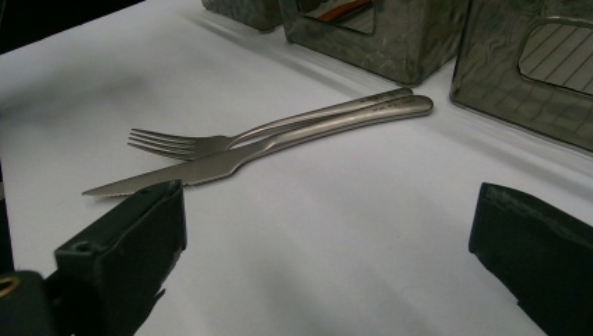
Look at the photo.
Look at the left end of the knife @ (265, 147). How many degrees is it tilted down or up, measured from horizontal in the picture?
17 degrees down.
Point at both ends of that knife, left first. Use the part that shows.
(86, 202) and (431, 96)
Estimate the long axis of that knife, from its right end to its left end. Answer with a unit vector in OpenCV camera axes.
(-0.95, 0.30, -0.04)
